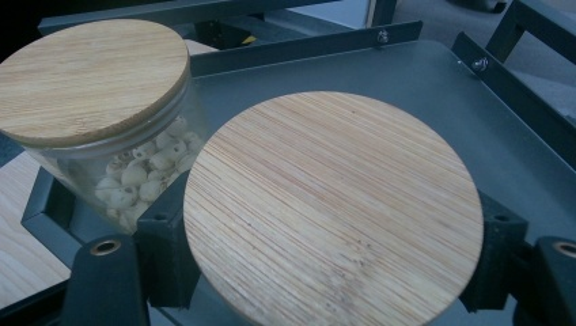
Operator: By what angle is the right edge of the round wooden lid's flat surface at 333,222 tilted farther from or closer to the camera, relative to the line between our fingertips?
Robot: 3° closer to the camera
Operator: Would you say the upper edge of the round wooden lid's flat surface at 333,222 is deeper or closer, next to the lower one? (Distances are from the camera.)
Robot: Deeper
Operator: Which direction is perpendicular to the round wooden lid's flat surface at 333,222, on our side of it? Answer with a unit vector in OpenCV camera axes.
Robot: x=-0.03, y=-0.53, z=-0.85
